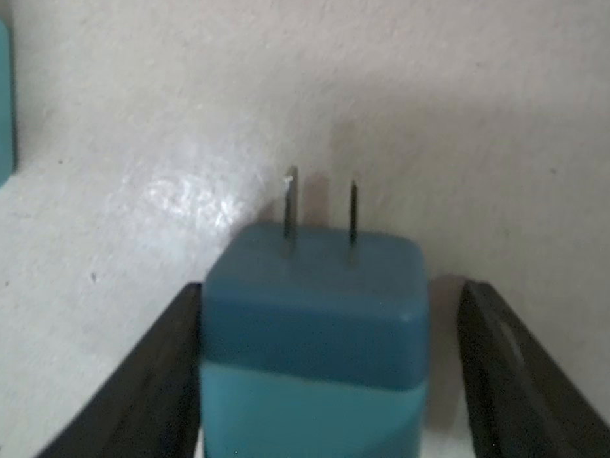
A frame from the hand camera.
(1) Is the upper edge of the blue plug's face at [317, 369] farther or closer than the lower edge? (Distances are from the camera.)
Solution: Closer.
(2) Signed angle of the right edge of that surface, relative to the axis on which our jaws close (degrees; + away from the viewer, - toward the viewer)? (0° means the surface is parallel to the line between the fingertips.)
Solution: -5
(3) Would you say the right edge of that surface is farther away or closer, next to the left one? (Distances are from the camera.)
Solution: Closer.
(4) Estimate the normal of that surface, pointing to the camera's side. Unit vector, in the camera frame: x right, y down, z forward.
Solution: (-0.16, 0.34, -0.93)
